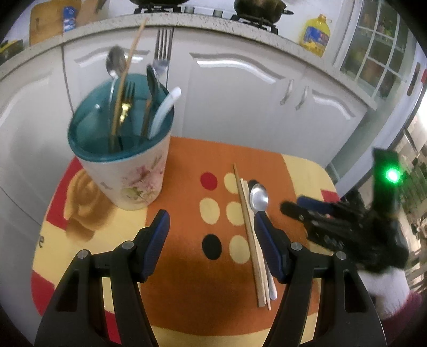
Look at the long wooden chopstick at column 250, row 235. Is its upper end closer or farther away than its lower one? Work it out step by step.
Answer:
Ends: upper column 234, row 163; lower column 261, row 306
Axis, lower to upper (right, down, forward): x=-0.11, y=-0.78, z=0.61
Result: farther away
